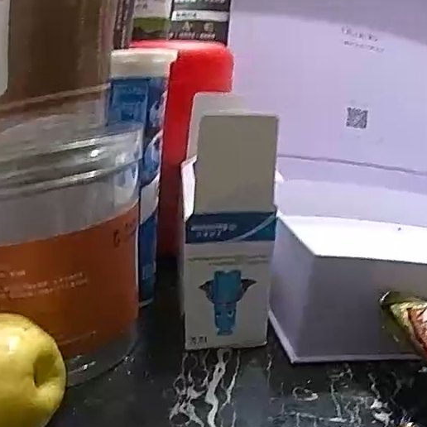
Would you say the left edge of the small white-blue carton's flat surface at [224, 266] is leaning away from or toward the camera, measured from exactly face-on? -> toward the camera
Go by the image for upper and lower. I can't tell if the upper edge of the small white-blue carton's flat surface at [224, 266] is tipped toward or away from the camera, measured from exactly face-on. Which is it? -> toward the camera
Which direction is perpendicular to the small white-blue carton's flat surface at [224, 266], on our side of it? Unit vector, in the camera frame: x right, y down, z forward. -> [0.13, 0.31, -0.94]
